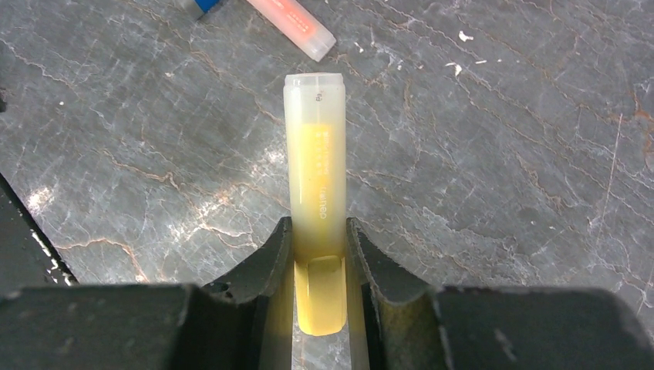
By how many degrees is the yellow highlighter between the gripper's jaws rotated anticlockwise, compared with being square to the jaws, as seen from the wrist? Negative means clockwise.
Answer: 3
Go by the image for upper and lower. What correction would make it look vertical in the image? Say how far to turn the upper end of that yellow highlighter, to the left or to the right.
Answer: Turn it right by 3°
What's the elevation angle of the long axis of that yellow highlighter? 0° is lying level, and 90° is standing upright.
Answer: 20°
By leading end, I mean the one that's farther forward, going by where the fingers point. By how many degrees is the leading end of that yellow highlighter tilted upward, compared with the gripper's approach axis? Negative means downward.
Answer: 57
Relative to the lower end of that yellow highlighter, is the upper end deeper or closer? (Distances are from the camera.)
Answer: Closer
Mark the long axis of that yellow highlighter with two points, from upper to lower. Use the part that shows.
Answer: (x=310, y=73) and (x=323, y=335)
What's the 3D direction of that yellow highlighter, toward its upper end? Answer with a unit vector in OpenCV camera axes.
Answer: [-0.04, -0.95, -0.30]
